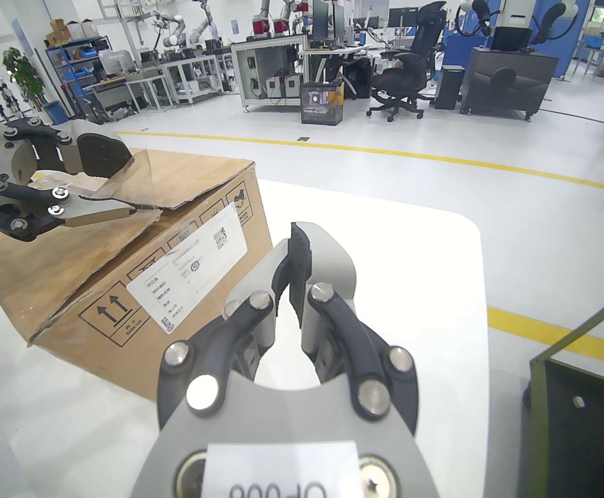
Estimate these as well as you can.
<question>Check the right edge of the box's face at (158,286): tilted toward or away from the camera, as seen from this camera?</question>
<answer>away</answer>
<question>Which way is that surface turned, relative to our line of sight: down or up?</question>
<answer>down</answer>
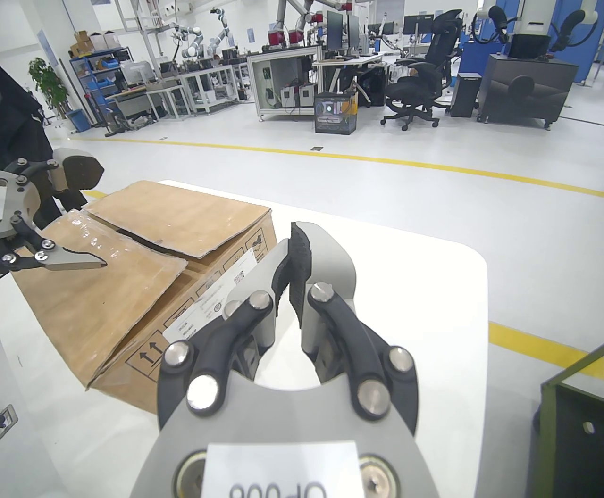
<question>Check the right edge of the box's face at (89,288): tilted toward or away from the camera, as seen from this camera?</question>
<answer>toward</answer>
